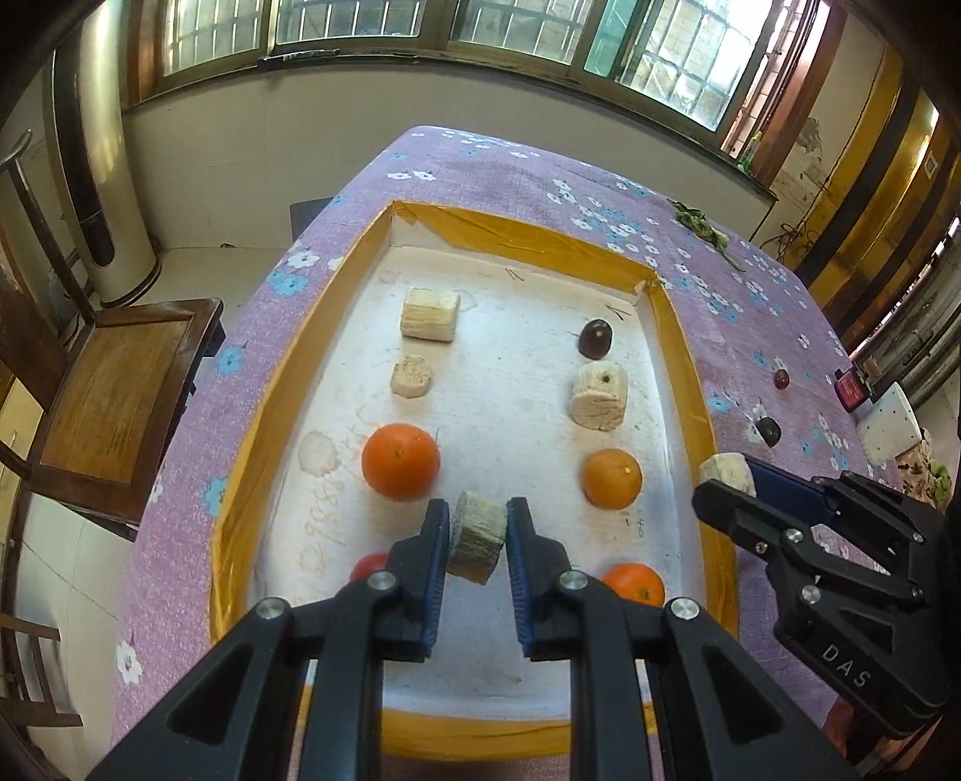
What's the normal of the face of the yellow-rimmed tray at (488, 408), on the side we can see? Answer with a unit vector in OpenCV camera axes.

(0.21, -0.57, -0.79)

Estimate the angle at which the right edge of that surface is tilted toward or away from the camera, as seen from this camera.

16° away

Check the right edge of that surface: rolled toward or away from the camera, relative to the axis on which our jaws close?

Away

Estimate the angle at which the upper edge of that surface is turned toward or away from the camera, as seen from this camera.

33° away

